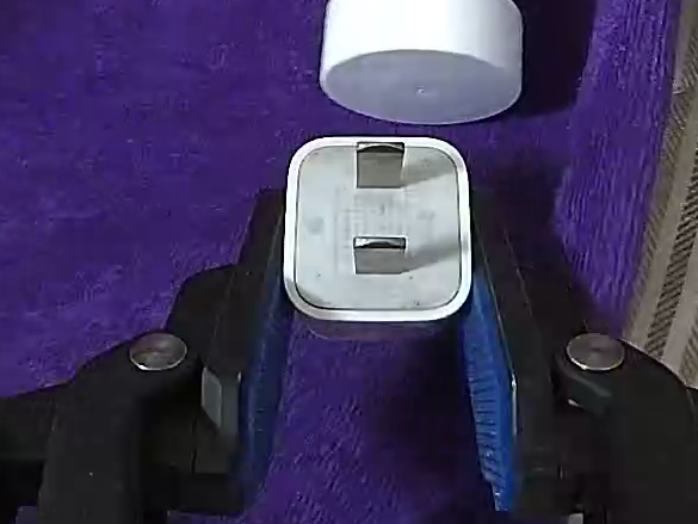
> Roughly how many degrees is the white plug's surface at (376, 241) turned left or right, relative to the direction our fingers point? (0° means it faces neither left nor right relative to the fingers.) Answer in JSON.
{"direction": "right", "degrees": 4}
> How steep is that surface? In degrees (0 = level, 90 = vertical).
6°
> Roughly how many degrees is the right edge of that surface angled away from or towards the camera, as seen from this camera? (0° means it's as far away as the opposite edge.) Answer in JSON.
{"direction": "away", "degrees": 3}
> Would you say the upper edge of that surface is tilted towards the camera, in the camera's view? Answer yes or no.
no
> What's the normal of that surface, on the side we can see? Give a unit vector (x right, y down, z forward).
x=0.02, y=-0.13, z=-0.99
